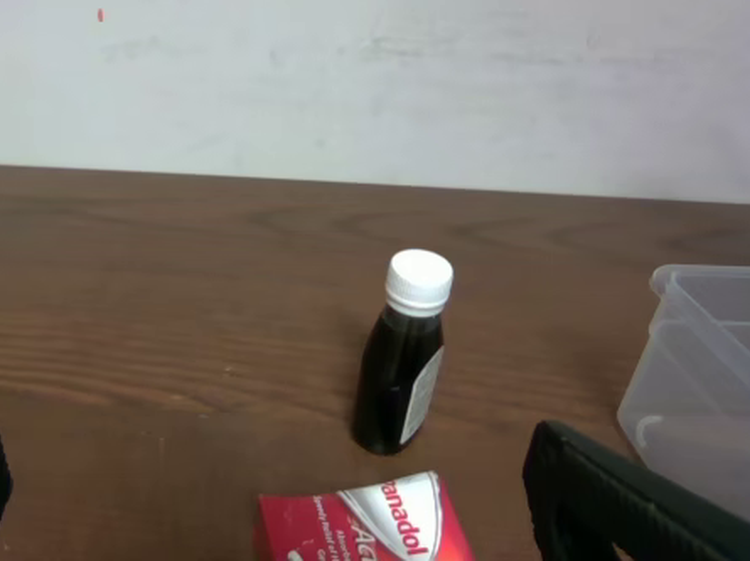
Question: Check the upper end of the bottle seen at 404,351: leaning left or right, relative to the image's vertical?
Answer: right

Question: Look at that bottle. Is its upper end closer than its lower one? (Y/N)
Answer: Y

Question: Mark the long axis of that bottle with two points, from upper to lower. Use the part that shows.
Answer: 431,252 and 376,453

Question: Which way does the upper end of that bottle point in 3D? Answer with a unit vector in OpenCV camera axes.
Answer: [0.20, -0.88, -0.43]

